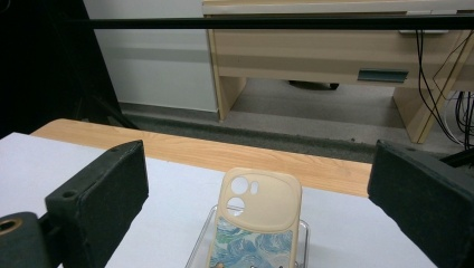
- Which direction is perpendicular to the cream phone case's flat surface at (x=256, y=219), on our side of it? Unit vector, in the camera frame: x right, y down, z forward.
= [-0.21, -0.36, -0.91]
